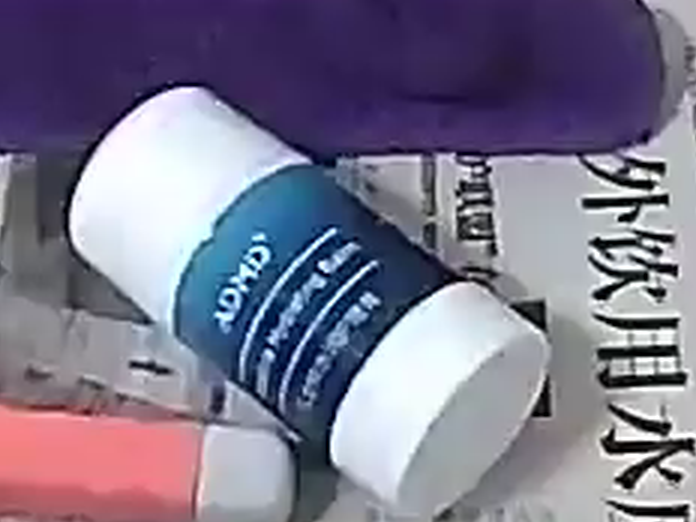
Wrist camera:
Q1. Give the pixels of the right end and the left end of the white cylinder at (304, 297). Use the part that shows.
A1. (500, 459) and (109, 135)

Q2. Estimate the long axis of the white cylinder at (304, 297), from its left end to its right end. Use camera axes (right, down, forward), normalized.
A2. x=0.71, y=0.57, z=-0.41

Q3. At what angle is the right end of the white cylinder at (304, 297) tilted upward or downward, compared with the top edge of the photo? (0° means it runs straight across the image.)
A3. Down by 40 degrees

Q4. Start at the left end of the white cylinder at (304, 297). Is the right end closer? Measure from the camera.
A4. Yes

